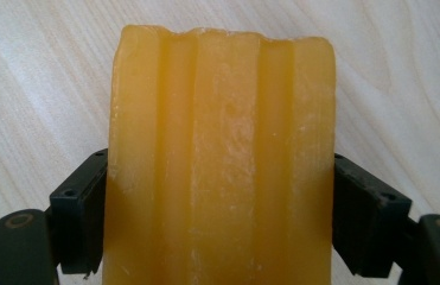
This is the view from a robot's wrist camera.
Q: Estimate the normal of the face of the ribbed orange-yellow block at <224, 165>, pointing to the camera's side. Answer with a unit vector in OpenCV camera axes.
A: [0.12, -0.03, -0.99]
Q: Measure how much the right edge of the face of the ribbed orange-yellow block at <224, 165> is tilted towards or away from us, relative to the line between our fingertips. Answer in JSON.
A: {"direction": "towards", "degrees": 1}
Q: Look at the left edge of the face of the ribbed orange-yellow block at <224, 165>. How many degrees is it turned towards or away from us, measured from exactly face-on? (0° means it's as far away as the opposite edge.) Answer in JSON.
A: {"direction": "towards", "degrees": 8}
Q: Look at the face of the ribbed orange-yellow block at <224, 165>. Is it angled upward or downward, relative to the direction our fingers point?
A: up
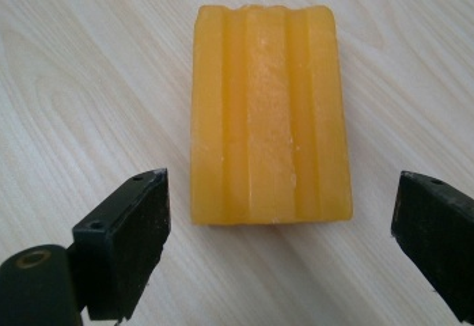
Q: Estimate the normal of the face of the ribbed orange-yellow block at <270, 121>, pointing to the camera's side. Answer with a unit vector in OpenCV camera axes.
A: [-0.04, -0.20, -0.98]
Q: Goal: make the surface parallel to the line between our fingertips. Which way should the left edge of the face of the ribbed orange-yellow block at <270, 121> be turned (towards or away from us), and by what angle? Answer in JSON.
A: {"turn": "none", "degrees": 0}
